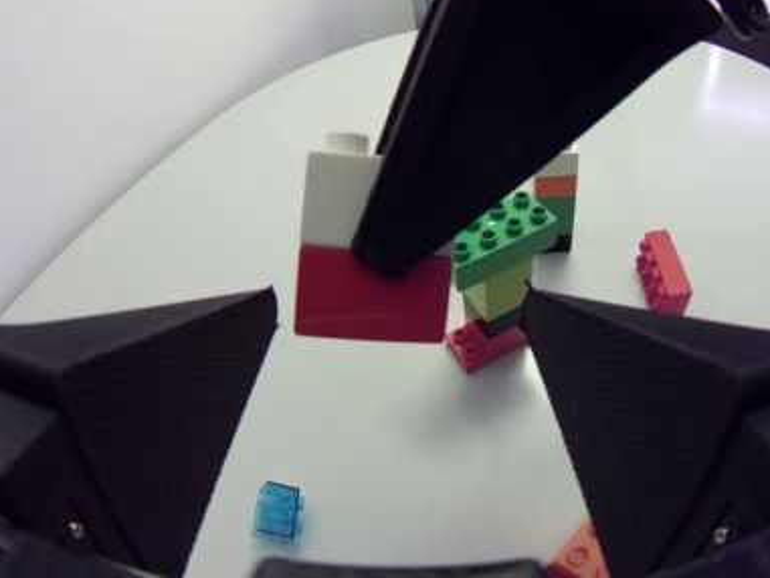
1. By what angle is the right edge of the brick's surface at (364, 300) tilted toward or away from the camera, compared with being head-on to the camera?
Away by 3 deg
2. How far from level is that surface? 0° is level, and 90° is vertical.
58 deg
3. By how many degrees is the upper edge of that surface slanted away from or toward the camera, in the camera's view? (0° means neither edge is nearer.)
Toward by 17 deg
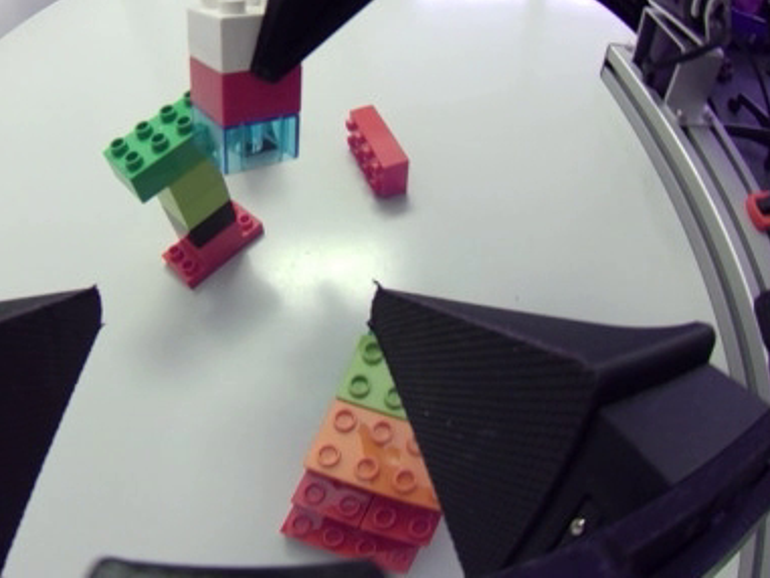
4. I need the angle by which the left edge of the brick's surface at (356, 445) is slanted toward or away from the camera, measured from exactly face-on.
Toward by 1 deg
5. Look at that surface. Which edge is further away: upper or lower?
Upper
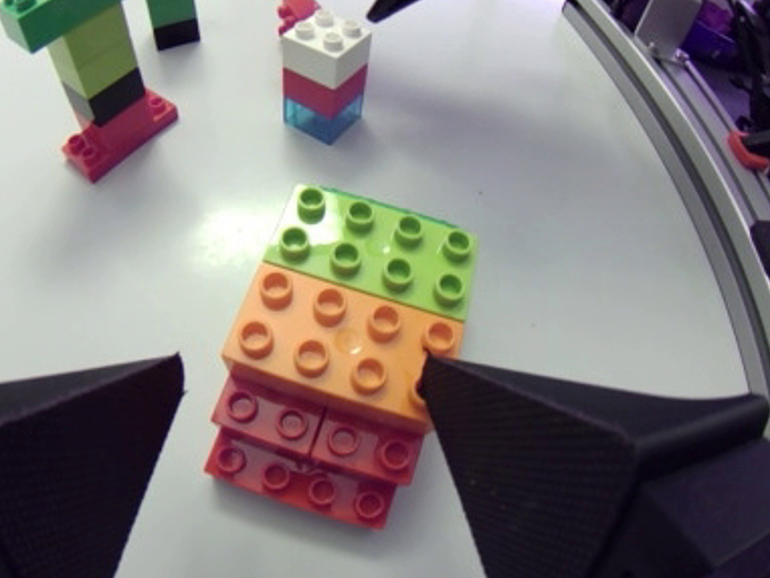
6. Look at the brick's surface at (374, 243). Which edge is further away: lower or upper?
Upper
